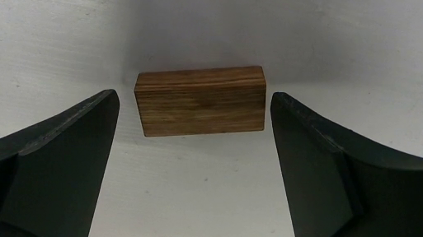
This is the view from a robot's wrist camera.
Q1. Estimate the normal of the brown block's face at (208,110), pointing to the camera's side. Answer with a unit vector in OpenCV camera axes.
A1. x=0.02, y=0.65, z=-0.76

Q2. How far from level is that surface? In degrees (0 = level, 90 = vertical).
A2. 2 deg.

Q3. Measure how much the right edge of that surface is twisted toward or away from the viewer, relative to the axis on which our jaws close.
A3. Away from the viewer by 1 deg.

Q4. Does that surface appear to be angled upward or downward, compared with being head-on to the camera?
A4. Downward.

